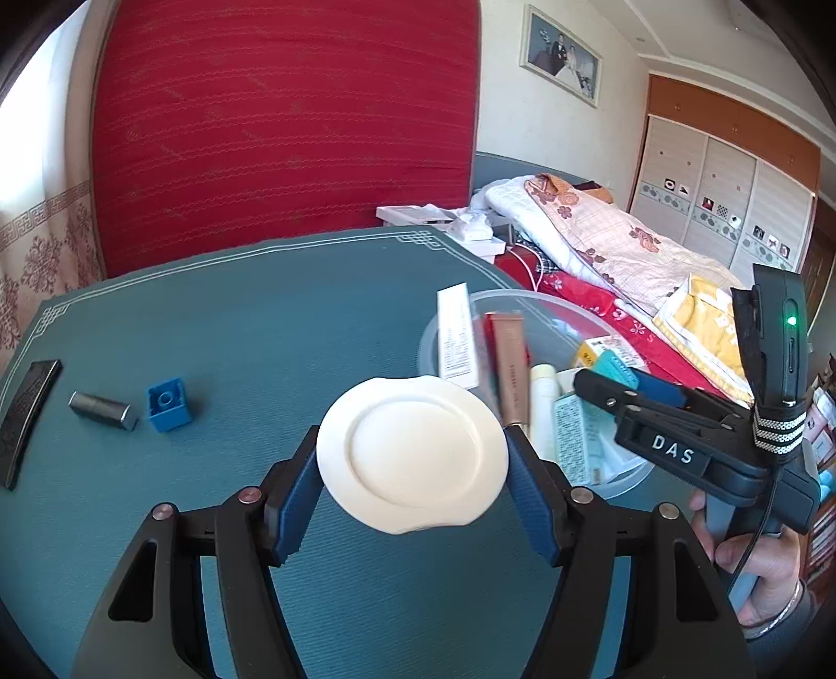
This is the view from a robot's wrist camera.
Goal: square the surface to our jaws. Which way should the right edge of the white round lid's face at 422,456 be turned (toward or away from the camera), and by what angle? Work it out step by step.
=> Normal (right, down, forward): (0.10, -0.69, -0.72)
Line between the fingertips: (1.00, 0.01, 0.03)
Result: turn it 4° toward the camera
